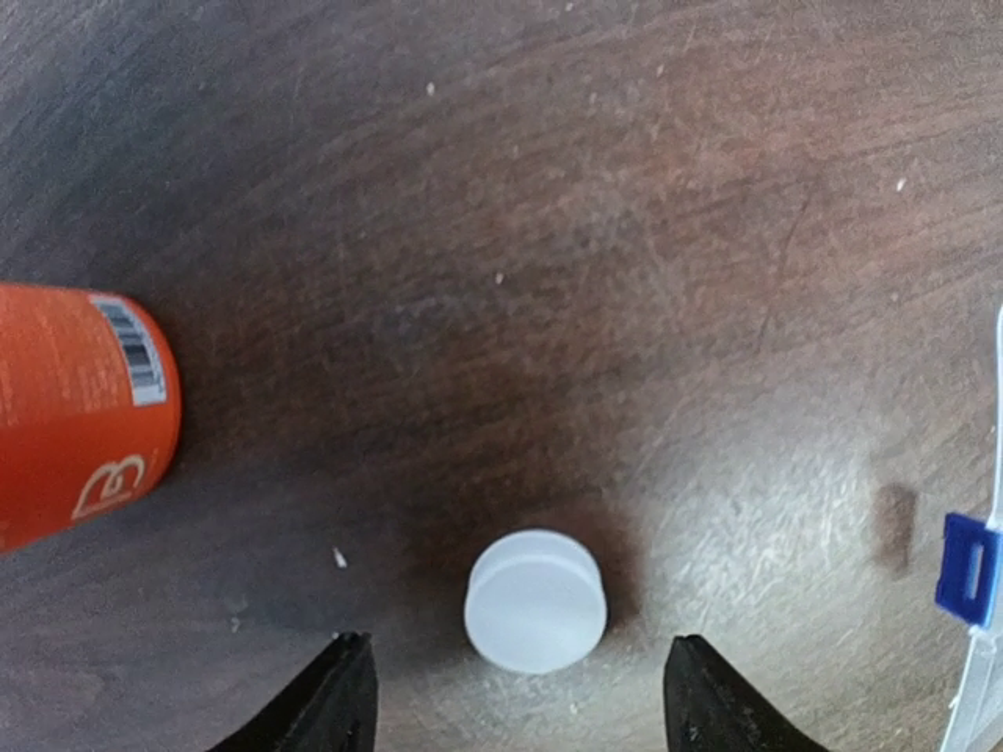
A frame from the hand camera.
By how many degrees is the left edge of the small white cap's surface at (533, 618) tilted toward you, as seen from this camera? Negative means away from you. 0
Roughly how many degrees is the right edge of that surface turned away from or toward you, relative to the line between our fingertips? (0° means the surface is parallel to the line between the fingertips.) toward by 1 deg
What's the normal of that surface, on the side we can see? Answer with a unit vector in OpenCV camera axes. [-0.05, 0.05, -1.00]
